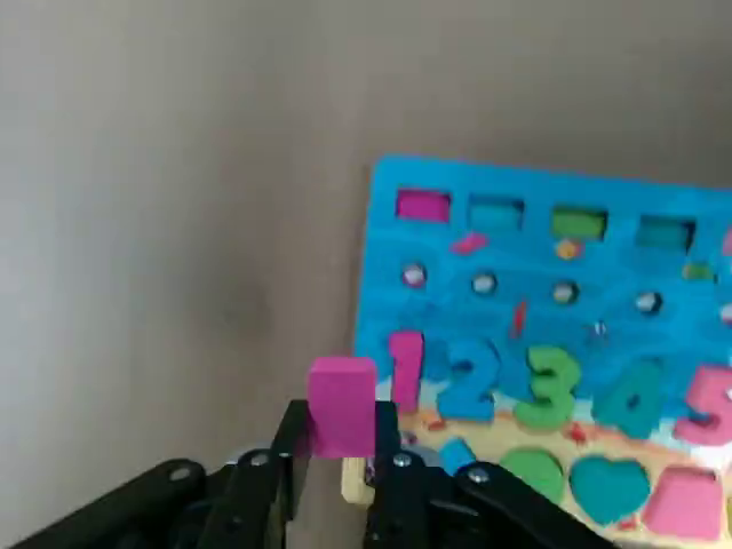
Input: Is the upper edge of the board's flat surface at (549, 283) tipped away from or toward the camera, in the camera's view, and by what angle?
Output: 10° toward
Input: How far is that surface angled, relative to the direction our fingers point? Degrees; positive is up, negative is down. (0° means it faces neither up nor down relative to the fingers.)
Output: -2
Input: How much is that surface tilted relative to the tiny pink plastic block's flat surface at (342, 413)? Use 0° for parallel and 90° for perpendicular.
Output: 3°
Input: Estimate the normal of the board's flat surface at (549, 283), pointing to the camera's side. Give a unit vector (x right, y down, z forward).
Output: x=-0.07, y=0.15, z=-0.99
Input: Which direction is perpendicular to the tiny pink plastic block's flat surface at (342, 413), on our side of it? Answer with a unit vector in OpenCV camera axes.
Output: x=-0.02, y=0.13, z=-0.99
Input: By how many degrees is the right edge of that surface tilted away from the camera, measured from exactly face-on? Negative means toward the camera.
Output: -4
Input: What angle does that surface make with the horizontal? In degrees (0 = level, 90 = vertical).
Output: 4°
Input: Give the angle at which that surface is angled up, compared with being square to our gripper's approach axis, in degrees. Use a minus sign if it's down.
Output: -1
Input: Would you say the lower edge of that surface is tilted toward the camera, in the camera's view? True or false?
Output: false
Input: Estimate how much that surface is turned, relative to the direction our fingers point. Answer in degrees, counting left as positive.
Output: 0
